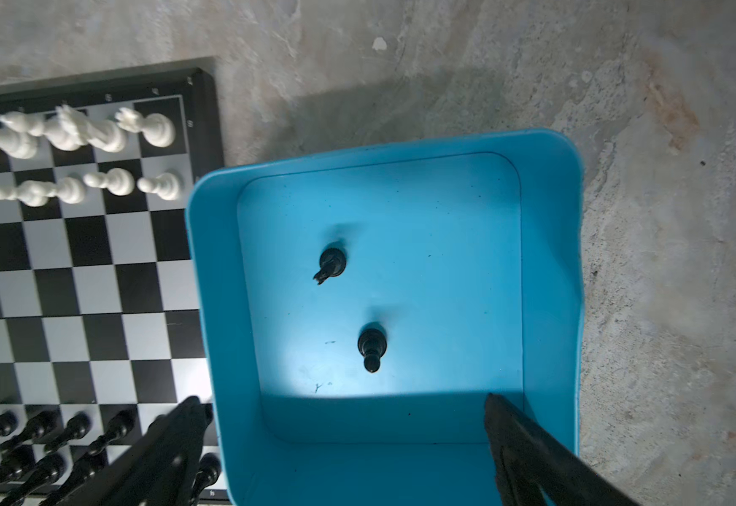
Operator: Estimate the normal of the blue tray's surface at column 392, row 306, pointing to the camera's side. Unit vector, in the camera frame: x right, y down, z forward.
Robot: x=0.00, y=0.15, z=-0.99
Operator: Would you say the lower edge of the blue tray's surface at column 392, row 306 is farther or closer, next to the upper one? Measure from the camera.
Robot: Farther.
